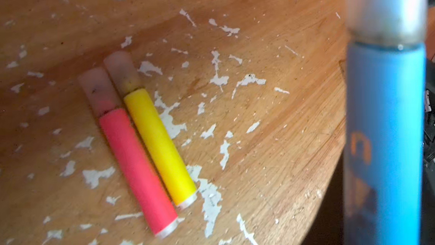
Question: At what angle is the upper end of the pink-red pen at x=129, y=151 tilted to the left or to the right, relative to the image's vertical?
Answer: to the left by 26 deg

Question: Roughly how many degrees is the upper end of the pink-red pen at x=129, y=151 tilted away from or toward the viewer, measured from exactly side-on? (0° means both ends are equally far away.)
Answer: away from the viewer by 6 deg

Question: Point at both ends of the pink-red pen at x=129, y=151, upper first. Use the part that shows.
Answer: x=89, y=70 and x=169, y=234

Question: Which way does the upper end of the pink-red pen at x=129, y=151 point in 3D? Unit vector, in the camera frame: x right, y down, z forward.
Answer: (-0.50, -0.86, 0.04)

